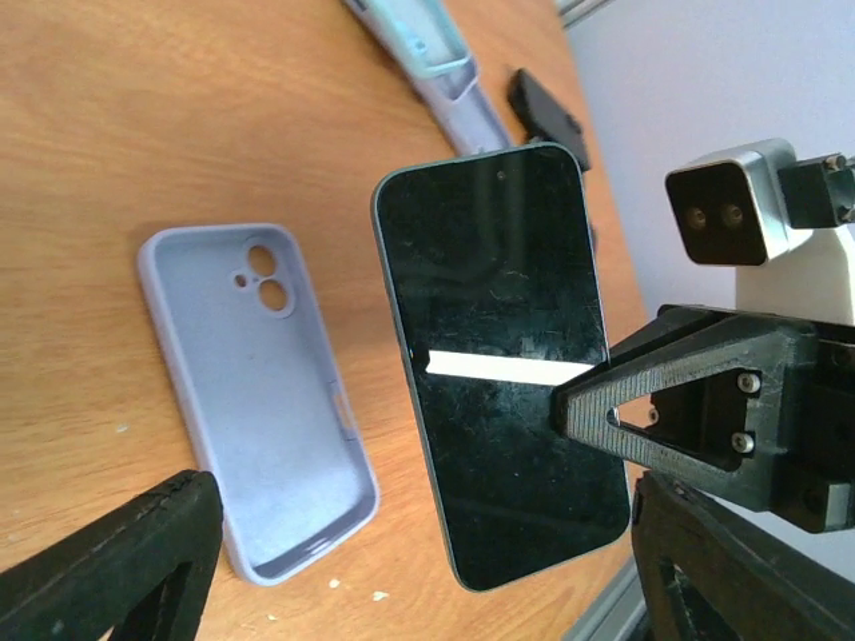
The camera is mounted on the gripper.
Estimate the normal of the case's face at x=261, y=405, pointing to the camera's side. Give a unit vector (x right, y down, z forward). (0.74, -0.26, -0.62)
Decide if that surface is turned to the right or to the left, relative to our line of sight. To the right.
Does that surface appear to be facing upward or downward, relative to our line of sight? Upward.
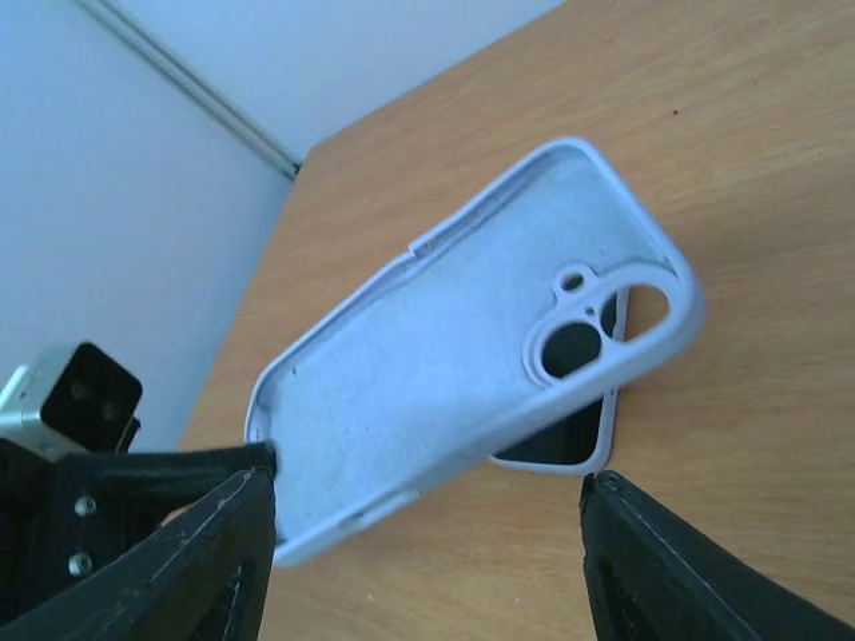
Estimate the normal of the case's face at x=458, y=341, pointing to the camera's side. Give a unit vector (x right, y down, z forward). (-0.63, -0.37, -0.69)
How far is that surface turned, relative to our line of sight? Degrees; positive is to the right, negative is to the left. -38
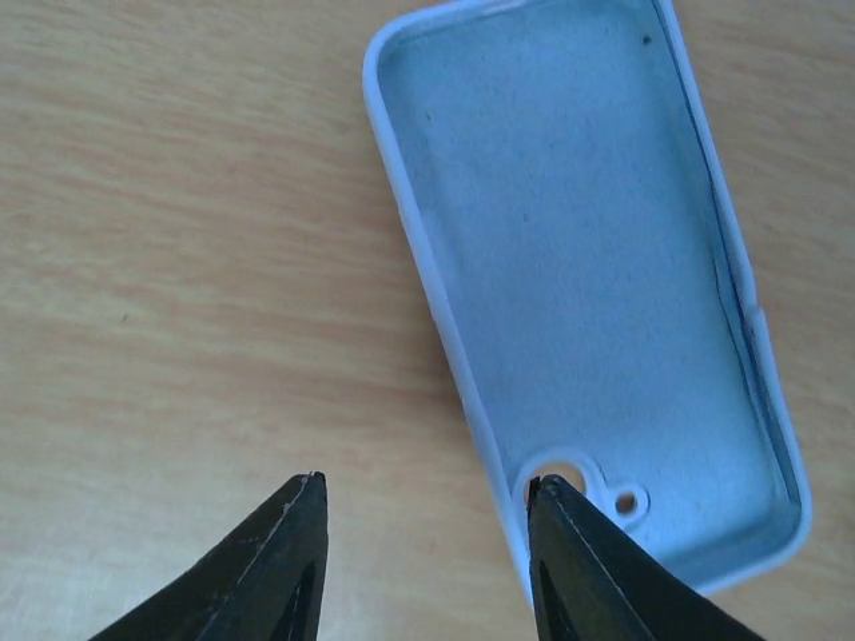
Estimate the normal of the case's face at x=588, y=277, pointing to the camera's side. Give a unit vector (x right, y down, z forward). (0.09, 0.04, -1.00)
